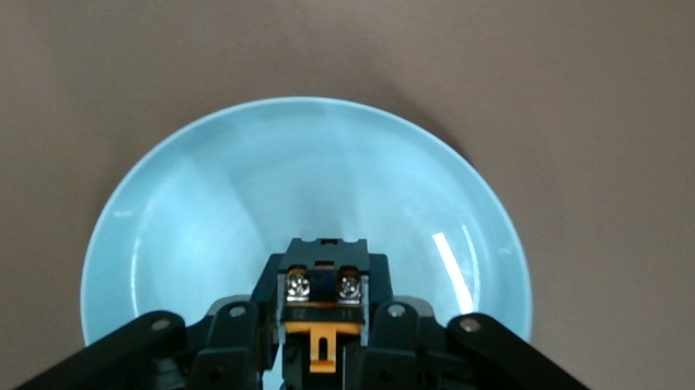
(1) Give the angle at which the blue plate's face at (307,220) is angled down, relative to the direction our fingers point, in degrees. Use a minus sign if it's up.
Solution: 4
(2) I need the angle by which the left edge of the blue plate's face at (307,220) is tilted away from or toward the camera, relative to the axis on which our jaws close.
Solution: 0°
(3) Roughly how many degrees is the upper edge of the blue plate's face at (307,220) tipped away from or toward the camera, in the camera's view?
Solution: toward by 20°
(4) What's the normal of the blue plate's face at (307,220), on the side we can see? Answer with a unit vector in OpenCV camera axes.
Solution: x=-0.02, y=0.29, z=-0.96
